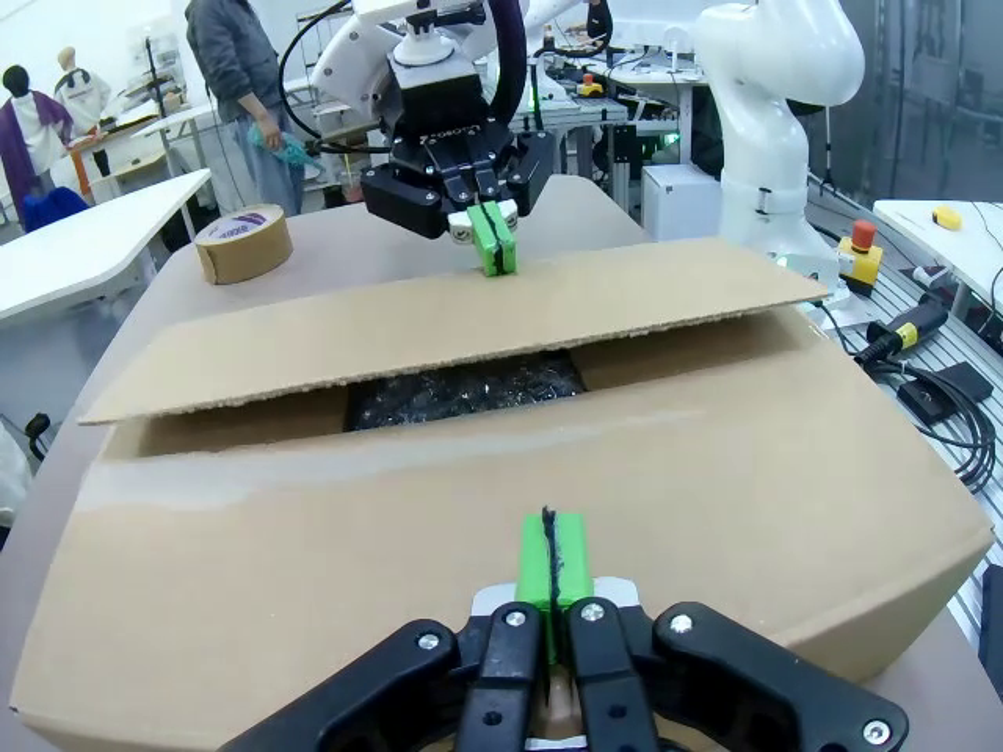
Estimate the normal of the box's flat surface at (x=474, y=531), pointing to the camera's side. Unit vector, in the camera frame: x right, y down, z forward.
(-0.08, -0.81, -0.58)

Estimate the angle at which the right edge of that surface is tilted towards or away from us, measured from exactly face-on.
8° towards us

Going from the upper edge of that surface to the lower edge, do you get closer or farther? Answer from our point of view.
Closer

